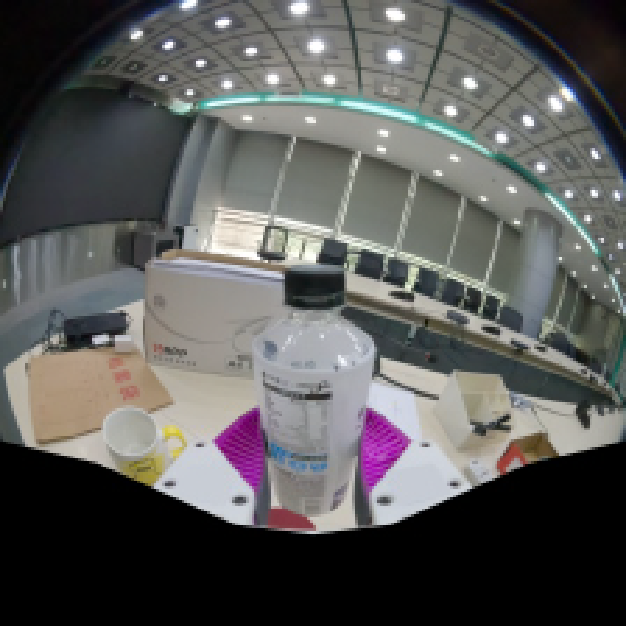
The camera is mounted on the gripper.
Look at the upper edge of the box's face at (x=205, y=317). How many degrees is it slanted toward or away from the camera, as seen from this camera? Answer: Toward the camera by 24°.
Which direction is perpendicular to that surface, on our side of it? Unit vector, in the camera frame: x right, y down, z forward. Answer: [0.24, 0.38, -0.89]
